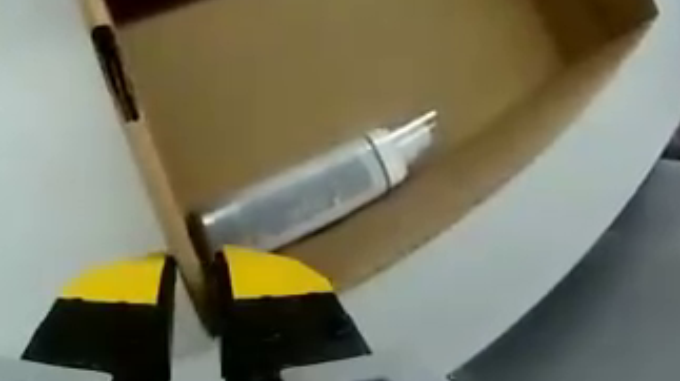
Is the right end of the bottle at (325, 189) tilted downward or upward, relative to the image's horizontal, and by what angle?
26 degrees up

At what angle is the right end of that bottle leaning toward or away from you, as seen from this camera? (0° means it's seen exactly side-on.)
23 degrees away

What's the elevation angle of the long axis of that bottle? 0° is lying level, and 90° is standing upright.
1 degree

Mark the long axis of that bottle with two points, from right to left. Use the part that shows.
(441, 126) and (204, 242)

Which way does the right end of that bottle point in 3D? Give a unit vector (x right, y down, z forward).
[0.83, -0.41, 0.39]

